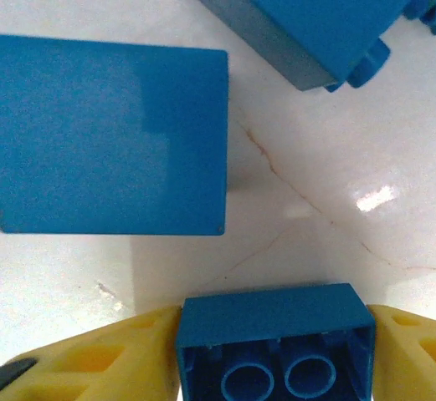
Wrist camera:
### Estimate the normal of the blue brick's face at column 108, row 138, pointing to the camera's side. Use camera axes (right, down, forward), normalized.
[-0.03, 0.28, -0.96]

